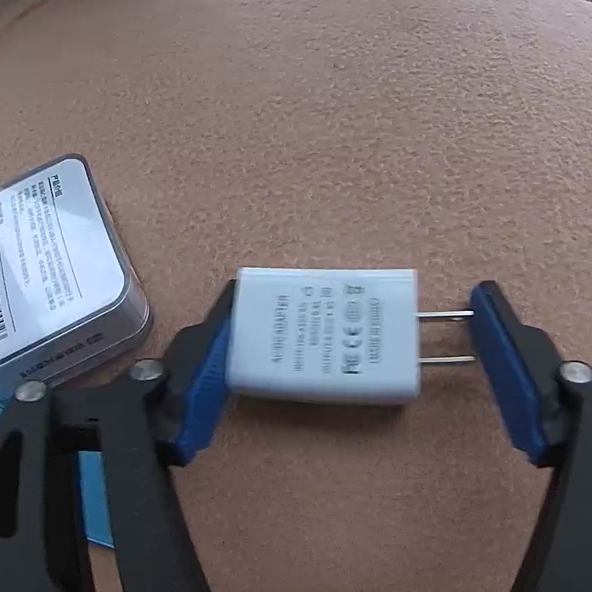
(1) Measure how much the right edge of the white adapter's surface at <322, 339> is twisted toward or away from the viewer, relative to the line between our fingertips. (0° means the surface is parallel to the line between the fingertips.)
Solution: 3° toward
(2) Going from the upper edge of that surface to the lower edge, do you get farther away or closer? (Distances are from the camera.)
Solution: closer
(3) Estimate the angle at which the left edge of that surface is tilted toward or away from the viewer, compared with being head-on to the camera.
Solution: 7° away
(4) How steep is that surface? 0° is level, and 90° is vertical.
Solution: 2°
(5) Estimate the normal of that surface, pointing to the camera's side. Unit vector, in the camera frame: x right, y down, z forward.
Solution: [-0.18, -0.33, -0.93]
